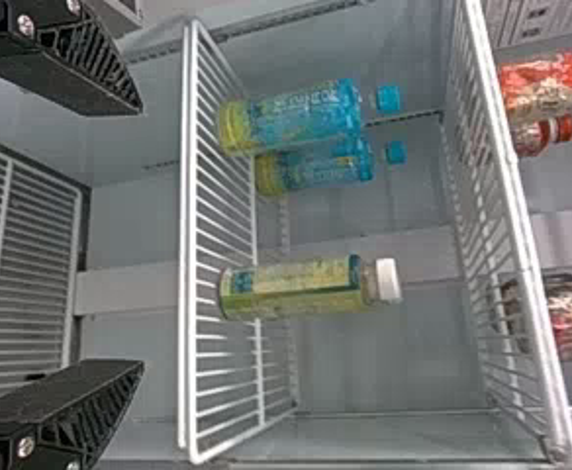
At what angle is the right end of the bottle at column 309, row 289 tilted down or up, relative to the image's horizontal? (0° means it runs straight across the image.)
Up by 7°
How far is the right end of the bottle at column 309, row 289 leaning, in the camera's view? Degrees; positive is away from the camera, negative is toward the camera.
-10
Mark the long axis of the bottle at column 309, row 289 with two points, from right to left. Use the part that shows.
column 399, row 278 and column 219, row 299
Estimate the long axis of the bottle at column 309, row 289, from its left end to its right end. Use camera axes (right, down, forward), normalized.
x=0.97, y=-0.14, z=-0.20
